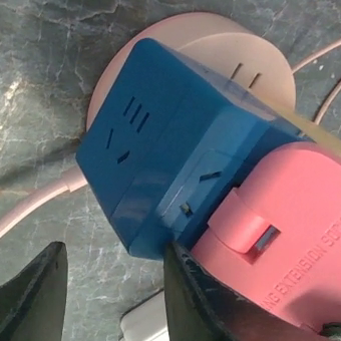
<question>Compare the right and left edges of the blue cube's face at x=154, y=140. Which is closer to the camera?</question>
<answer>the right edge</answer>
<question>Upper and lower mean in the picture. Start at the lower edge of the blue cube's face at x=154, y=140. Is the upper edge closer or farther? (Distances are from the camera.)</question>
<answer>farther</answer>
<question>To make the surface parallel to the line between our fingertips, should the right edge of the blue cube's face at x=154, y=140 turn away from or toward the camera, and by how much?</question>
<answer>turn it away from the camera by 47°</answer>
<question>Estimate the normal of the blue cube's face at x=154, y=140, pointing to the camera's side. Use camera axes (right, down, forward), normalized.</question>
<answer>(-0.66, -0.26, -0.71)</answer>
